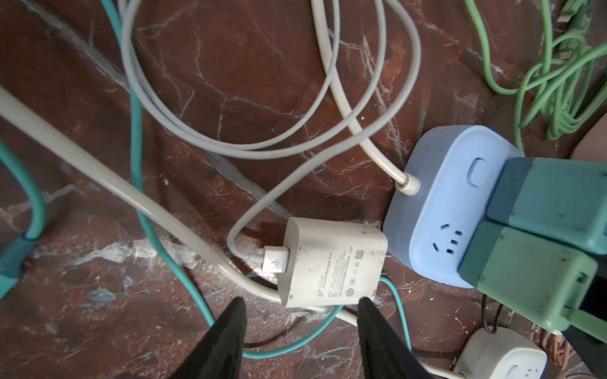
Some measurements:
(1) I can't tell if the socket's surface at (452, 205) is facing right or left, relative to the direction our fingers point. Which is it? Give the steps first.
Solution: Normal (right, down, forward): [0.27, 0.20, -0.94]
Fingers: [-0.02, -0.45, 0.89]
Result: Right.
